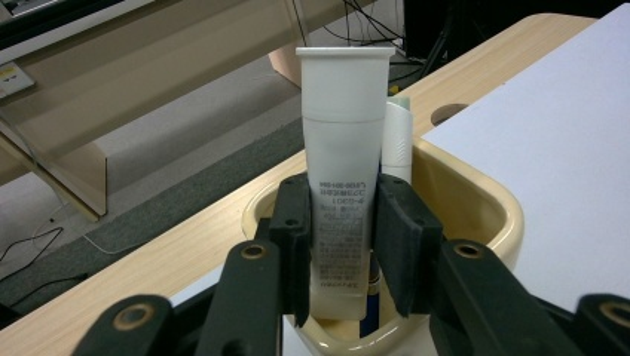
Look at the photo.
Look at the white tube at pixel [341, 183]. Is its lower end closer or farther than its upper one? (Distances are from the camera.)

Farther

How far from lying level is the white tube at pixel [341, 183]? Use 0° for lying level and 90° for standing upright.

60°

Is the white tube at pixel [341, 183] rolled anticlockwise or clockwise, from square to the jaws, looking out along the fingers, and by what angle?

0°

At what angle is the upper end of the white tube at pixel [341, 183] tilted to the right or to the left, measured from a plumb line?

Right by 24°

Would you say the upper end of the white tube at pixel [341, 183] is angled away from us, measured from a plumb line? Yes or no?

Yes

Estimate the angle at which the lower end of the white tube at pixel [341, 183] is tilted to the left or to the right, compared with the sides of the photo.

Left by 2°

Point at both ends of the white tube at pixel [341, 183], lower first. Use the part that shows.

[336, 319] and [345, 48]

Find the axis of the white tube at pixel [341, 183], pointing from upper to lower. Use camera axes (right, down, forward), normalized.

x=0.00, y=0.95, z=0.32

